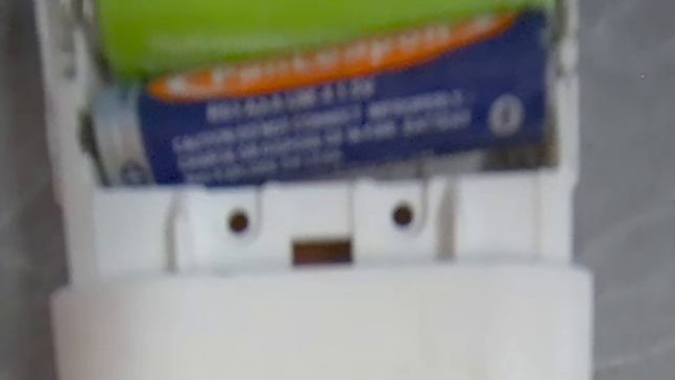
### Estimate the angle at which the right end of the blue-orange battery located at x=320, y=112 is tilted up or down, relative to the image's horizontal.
Up by 10°.

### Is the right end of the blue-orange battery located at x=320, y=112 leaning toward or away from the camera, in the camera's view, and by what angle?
0°.

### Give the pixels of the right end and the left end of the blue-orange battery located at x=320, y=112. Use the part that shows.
x=548, y=74 and x=97, y=150

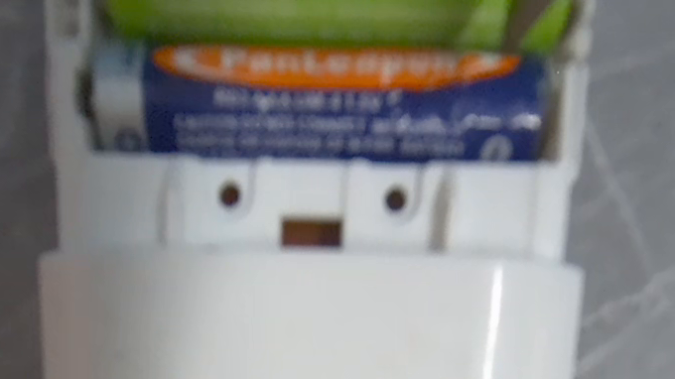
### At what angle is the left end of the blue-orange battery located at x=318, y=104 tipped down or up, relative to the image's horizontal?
Up by 2°.

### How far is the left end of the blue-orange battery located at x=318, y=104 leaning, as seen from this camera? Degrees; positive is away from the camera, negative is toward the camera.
0

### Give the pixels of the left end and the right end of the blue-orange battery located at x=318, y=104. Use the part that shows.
x=91, y=98 and x=547, y=111

